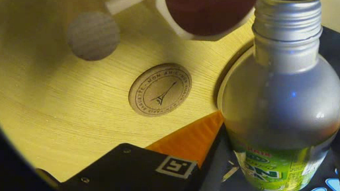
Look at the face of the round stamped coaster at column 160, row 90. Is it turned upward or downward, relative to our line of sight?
down

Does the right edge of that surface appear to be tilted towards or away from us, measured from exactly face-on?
away

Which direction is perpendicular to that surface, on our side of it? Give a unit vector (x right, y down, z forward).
x=0.53, y=0.57, z=-0.62

